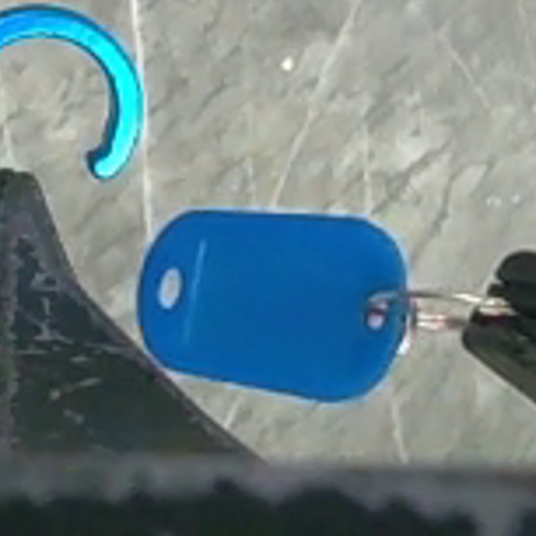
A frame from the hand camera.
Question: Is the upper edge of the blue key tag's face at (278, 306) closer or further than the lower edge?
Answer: Closer.

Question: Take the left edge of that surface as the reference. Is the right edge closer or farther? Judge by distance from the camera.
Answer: Closer.

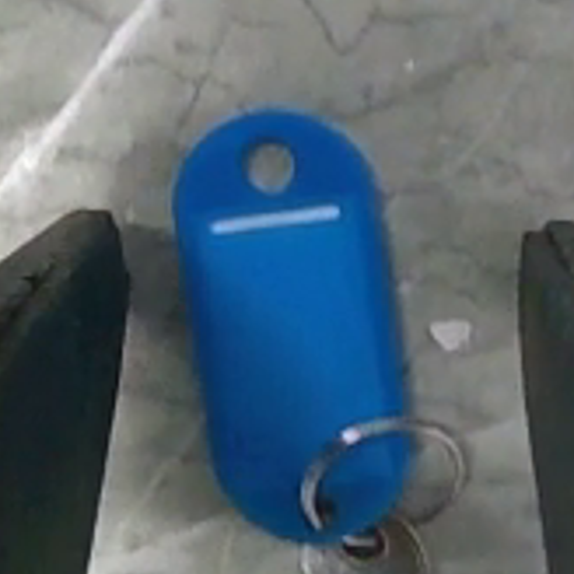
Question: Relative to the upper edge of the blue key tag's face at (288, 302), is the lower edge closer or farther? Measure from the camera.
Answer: Farther.

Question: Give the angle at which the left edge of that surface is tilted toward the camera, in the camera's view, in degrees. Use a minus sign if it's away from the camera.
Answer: -5

